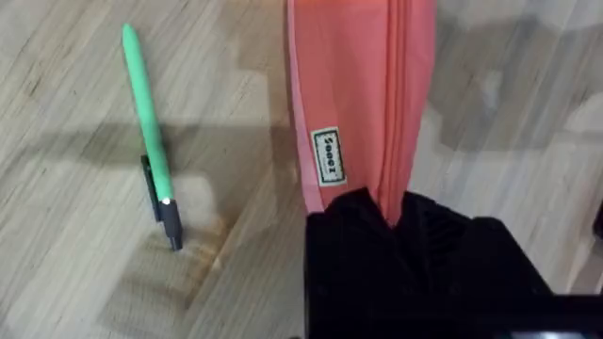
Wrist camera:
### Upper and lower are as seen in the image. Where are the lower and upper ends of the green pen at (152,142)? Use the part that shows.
(173,251) and (128,23)

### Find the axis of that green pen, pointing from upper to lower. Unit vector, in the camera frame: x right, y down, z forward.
(0.19, 0.98, 0.02)

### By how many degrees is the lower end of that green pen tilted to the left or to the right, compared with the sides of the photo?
11 degrees right.

